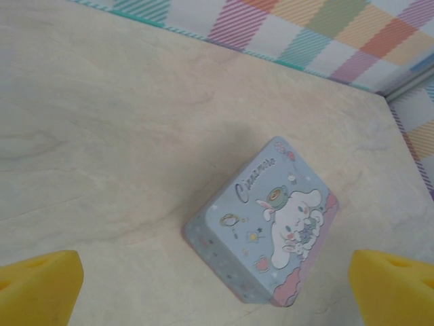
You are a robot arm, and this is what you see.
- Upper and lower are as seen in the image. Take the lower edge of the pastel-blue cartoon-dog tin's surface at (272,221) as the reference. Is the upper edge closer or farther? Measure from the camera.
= Farther.
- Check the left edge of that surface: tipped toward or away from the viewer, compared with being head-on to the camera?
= Toward the viewer.
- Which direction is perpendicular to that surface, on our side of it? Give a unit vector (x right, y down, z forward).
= x=0.46, y=-0.41, z=-0.79
